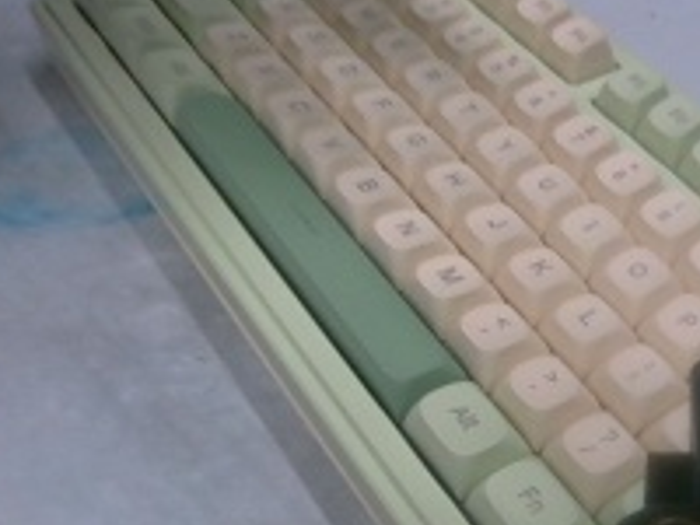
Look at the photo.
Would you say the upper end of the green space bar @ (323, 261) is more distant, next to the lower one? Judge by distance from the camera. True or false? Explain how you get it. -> Ends: upper (193, 96); lower (434, 400)
Axis, lower to upper (right, down, forward): x=-0.43, y=-0.58, z=0.69
Result: true
